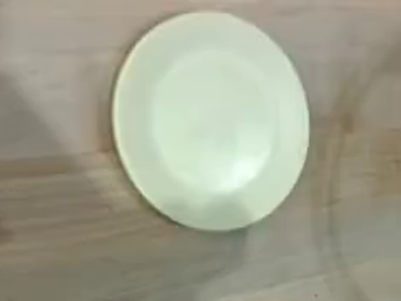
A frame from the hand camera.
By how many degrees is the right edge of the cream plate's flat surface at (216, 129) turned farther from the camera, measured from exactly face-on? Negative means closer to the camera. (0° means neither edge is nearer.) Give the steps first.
Normal (right, down, forward): x=0.40, y=0.02, z=-0.92
Result: 25
